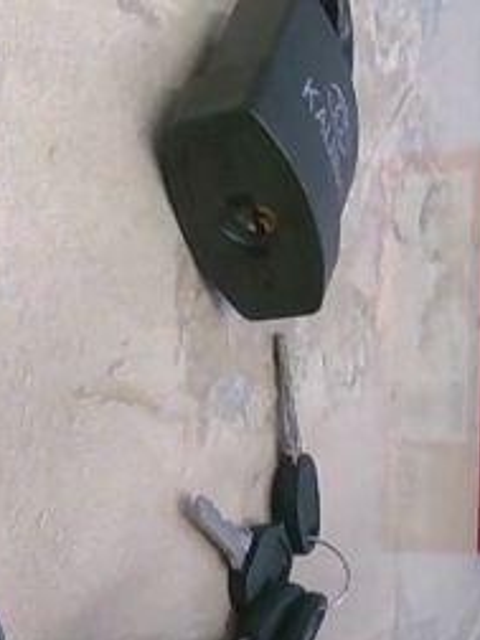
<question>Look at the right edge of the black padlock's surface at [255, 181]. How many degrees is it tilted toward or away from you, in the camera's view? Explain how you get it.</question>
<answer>Normal (right, down, forward): x=-0.25, y=0.69, z=-0.68
Result: 17 deg toward me.</answer>
